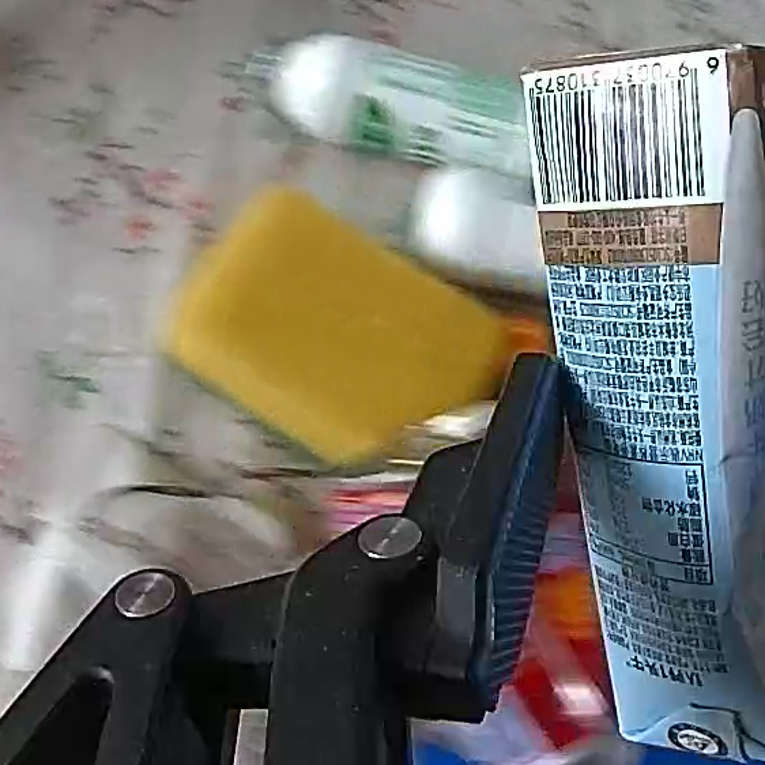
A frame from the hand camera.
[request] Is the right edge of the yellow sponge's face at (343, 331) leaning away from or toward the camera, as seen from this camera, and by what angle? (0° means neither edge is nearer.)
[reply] 10 deg away
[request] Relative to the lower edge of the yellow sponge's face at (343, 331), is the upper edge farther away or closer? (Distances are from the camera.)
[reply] farther away
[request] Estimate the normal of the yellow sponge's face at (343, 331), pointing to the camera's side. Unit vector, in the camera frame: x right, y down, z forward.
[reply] [0.20, -0.33, -0.92]
